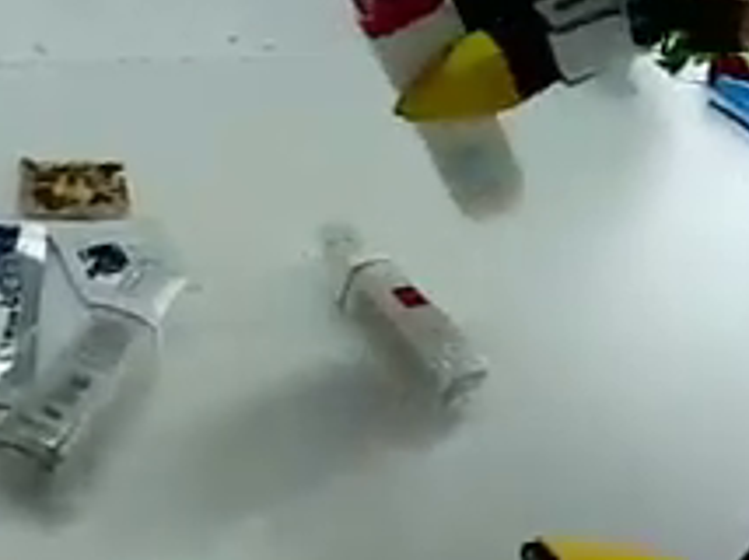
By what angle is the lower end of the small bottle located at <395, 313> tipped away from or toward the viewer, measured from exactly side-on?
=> toward the viewer by 31°
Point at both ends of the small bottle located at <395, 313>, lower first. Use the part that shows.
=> <470, 394> and <319, 233>
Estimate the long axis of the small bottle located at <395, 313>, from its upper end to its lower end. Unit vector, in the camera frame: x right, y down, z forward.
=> (0.59, 0.60, -0.55)
